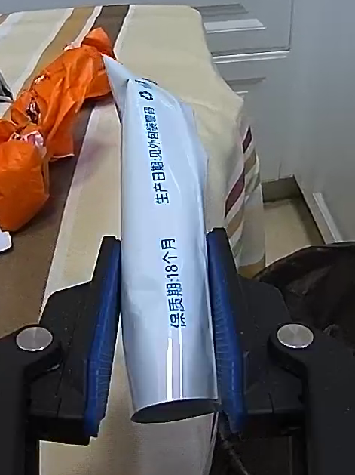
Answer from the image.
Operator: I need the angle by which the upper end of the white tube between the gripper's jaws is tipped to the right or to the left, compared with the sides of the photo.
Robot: 3° left
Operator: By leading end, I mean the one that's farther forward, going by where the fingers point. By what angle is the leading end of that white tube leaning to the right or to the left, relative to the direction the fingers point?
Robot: 3° left
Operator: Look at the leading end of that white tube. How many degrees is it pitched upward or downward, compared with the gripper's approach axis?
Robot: 31° up
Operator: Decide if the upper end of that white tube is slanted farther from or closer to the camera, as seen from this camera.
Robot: Farther
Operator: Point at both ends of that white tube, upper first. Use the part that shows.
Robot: (155, 55) and (177, 421)
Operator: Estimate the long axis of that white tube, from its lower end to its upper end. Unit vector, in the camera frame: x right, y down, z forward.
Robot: [-0.07, -0.85, 0.52]
